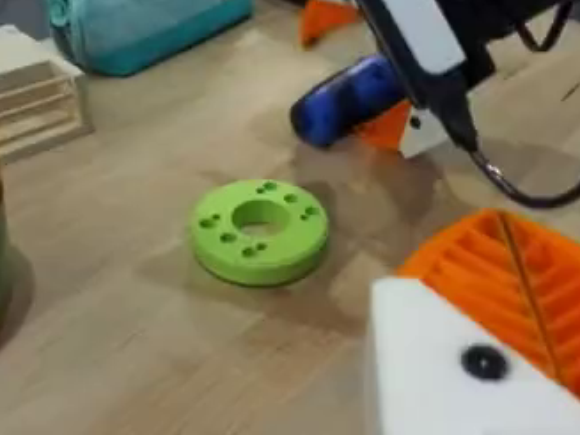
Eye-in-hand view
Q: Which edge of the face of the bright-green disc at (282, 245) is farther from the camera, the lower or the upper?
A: upper
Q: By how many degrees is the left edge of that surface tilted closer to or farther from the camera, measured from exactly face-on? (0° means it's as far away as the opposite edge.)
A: 3 degrees closer
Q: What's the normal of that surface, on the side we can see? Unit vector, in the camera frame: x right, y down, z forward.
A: [0.04, -0.77, -0.64]
